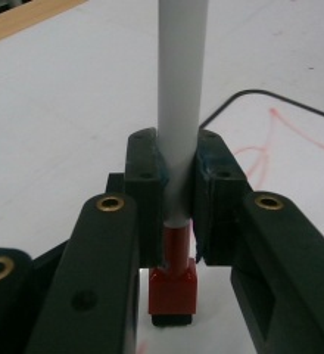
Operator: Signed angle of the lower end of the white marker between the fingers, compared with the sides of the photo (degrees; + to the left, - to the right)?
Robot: 1
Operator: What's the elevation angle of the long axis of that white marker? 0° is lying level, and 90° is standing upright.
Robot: 70 degrees
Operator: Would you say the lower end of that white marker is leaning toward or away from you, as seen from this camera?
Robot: Away from me
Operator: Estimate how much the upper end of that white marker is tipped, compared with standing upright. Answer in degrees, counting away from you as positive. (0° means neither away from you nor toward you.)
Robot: 20
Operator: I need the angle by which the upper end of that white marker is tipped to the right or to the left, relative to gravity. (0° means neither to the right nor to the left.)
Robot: 1 degree to the left
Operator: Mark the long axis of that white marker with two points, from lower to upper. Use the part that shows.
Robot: 178,228 and 181,0
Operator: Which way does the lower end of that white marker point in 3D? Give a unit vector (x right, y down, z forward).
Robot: x=0.01, y=0.88, z=0.48
